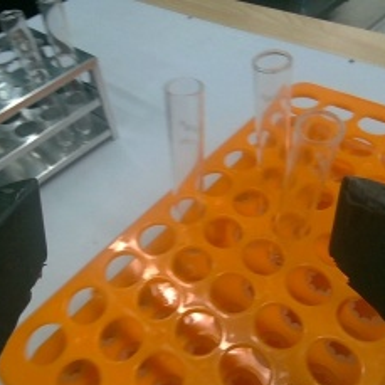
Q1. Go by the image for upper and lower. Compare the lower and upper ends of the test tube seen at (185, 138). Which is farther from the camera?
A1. Lower

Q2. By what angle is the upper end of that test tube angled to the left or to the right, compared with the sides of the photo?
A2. 1° left

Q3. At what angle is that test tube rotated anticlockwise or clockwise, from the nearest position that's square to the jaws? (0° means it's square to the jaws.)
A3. 4° anticlockwise

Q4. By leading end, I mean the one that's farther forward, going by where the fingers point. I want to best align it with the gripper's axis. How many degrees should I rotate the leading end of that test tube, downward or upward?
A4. Turn it 60° up

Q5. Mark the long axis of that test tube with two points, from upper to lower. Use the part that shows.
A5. (185, 77) and (186, 197)

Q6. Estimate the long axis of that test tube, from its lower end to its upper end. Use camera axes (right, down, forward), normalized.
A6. x=0.00, y=-0.68, z=-0.73

